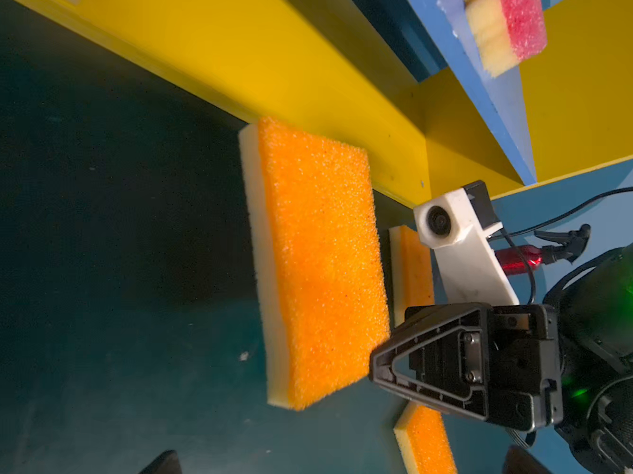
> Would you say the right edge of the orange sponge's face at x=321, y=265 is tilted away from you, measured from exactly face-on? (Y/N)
Y
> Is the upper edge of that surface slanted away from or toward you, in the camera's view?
away
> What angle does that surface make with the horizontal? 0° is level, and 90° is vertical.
4°
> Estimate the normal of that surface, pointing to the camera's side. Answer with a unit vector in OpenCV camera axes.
(0.66, -0.21, -0.72)
